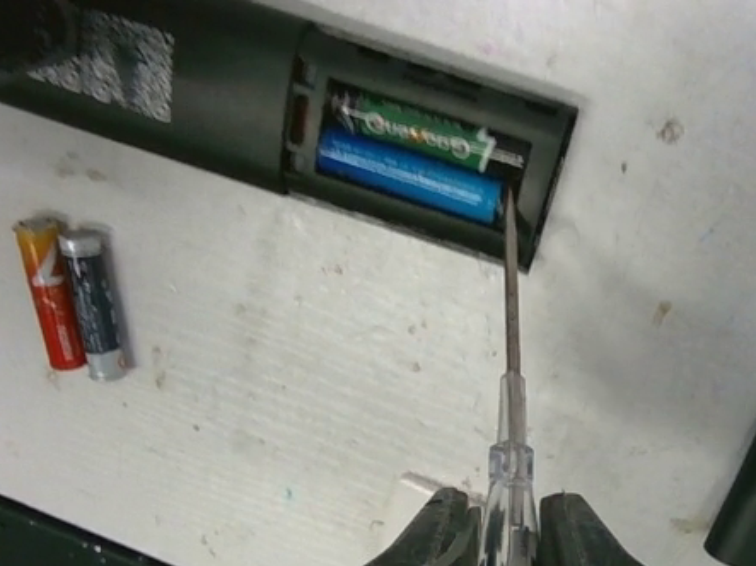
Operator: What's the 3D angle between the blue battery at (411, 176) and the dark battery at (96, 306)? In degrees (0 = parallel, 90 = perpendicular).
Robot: 78 degrees
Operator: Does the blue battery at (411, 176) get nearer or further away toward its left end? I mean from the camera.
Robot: further away
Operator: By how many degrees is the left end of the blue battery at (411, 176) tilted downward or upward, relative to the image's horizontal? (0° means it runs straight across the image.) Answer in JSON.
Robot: {"direction": "up", "degrees": 18}
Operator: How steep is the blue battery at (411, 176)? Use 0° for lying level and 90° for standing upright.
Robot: 2 degrees
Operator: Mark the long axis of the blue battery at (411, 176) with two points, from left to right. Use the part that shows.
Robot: (318, 147) and (499, 205)
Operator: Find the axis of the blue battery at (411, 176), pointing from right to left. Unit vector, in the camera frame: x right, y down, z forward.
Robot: x=-0.94, y=-0.29, z=0.19
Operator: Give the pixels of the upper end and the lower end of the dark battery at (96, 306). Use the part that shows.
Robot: (81, 229) and (110, 380)
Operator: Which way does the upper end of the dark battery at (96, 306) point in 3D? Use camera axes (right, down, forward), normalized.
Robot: x=0.01, y=-0.95, z=-0.32
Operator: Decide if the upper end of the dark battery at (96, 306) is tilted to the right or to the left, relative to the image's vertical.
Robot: left
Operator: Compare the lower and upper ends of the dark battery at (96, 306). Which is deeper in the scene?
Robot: lower
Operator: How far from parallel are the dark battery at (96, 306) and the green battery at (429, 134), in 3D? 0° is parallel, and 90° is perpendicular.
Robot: 79 degrees
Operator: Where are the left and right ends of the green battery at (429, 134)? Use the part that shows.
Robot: (328, 103) and (525, 164)
